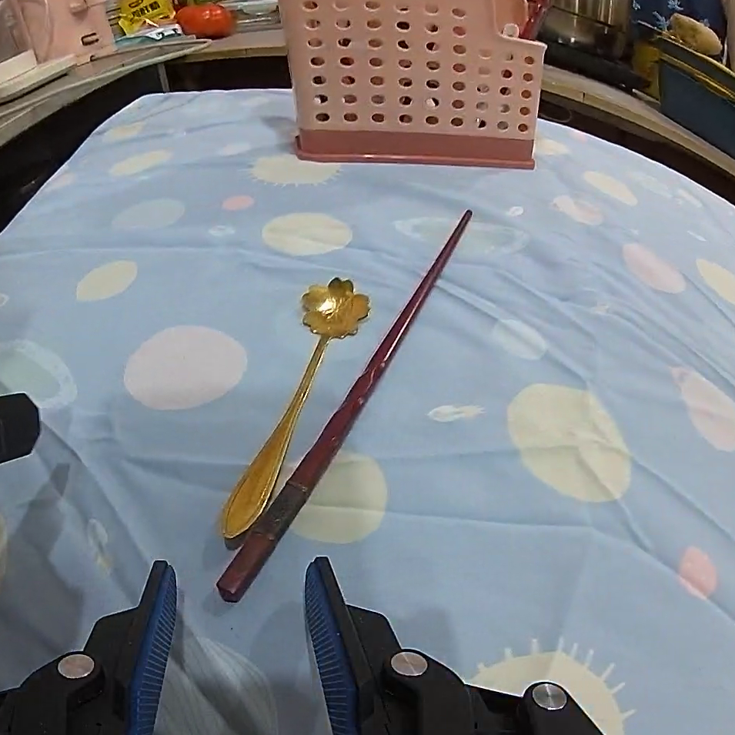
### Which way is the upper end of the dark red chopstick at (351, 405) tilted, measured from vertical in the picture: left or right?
Right

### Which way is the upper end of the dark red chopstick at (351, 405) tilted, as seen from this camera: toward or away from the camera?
Away

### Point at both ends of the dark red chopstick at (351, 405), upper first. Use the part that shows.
(470, 210) and (221, 597)

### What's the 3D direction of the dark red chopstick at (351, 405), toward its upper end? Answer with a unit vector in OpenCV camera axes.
[0.42, -0.64, 0.64]

